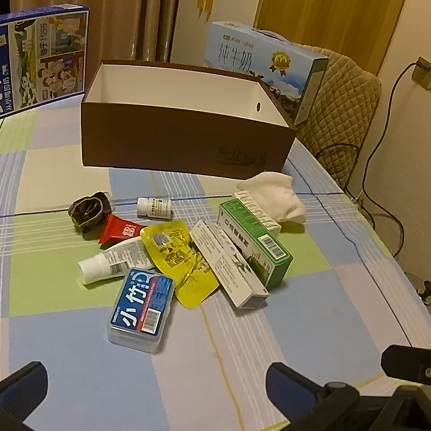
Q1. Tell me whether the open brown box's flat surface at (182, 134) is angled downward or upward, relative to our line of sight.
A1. Downward

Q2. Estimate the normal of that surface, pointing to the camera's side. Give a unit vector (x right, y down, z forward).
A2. [0.12, 0.70, -0.71]

